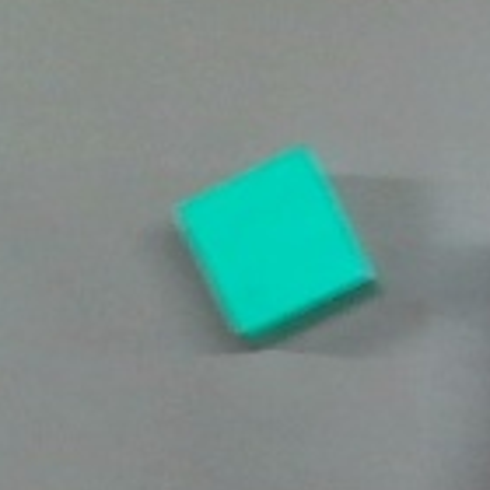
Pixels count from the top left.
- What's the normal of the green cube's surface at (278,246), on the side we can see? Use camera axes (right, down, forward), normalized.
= (-0.20, -0.08, -0.98)
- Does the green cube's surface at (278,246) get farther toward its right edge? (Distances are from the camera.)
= No
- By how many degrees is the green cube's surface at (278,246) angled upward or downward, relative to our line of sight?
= Upward by 4°
